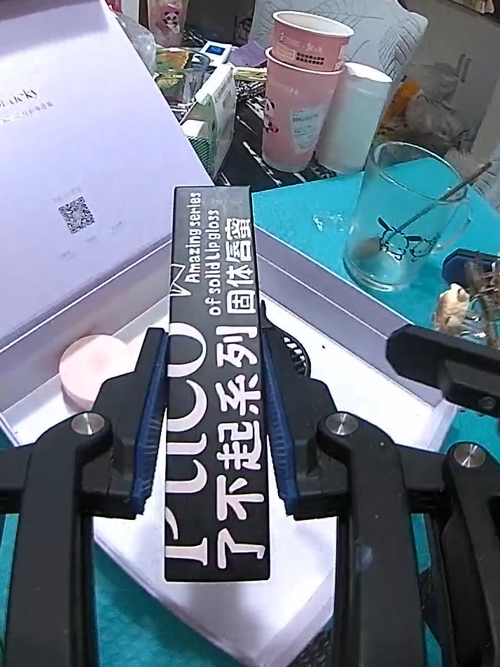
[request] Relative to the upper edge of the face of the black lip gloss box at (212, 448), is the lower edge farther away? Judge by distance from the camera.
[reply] No.
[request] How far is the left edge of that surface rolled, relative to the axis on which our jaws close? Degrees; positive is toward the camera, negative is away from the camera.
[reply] -2
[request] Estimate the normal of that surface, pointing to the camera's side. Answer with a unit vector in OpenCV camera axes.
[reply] x=0.07, y=-0.40, z=-0.91
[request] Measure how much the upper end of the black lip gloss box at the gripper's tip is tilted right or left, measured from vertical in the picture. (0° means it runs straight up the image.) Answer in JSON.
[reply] {"direction": "none", "degrees": 0}
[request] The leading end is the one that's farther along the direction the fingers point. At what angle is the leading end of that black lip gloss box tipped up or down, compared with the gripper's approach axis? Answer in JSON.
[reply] {"direction": "up", "degrees": 38}
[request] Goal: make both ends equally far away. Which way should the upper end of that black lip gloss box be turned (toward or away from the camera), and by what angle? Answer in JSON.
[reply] {"turn": "toward", "degrees": 20}
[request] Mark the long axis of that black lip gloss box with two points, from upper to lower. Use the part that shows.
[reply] (212, 186) and (214, 582)
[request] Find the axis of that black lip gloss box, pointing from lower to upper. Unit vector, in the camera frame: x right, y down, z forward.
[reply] x=-0.05, y=-0.92, z=0.39
